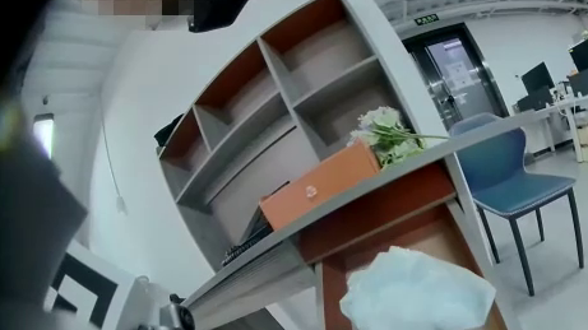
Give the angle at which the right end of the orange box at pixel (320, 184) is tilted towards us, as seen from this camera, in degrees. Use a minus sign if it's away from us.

24

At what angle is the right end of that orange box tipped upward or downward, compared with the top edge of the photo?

up by 32°

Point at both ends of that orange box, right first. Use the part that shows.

(373, 154) and (267, 219)

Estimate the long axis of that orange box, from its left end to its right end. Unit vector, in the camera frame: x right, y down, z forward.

(0.74, -0.53, -0.41)

